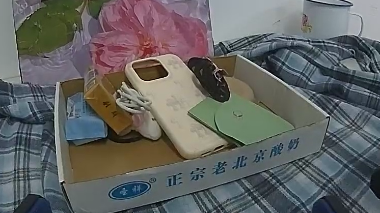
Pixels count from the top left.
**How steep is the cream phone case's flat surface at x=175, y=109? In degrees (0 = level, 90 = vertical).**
17°

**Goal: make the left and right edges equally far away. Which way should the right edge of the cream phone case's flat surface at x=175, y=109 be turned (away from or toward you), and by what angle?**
Turn it toward me by 12°

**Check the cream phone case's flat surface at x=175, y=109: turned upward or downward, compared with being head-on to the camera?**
Up

